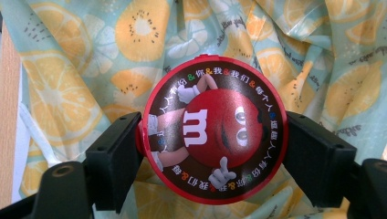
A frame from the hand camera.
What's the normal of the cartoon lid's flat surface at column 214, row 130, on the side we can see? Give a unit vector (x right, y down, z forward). x=0.02, y=0.00, z=-1.00
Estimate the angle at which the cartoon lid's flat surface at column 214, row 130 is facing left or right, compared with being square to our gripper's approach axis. Right by 1 degree.
